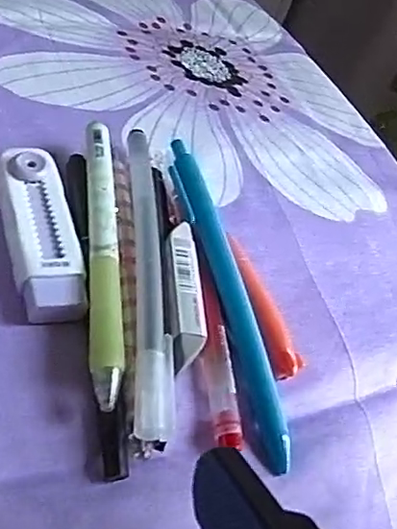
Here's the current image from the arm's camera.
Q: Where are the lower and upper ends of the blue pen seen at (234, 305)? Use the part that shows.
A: (281, 474) and (173, 140)
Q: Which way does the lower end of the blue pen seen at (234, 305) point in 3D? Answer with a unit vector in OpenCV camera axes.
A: (0.29, 0.86, -0.42)
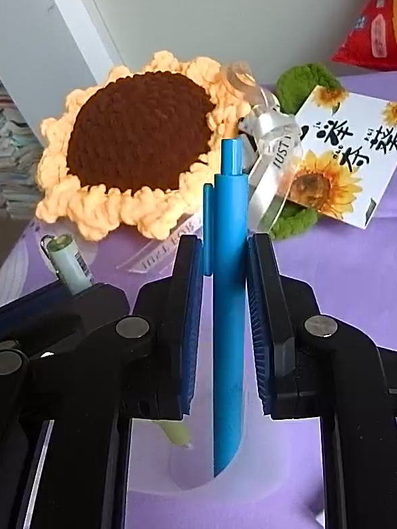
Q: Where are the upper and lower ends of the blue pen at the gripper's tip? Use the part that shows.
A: (231, 138) and (226, 474)
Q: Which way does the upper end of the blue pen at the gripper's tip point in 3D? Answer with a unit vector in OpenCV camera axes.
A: (0.00, -0.95, -0.31)
